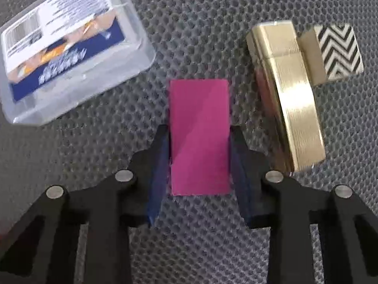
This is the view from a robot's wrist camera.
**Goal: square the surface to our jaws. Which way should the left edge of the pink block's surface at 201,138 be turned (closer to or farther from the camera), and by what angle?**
Turn it 1° farther from the camera.

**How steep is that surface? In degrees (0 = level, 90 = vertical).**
2°.

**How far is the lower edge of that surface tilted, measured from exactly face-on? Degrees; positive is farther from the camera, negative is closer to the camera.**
8

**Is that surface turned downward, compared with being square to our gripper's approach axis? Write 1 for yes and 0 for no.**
0

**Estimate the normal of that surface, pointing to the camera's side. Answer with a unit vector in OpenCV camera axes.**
x=-0.02, y=0.15, z=-0.99

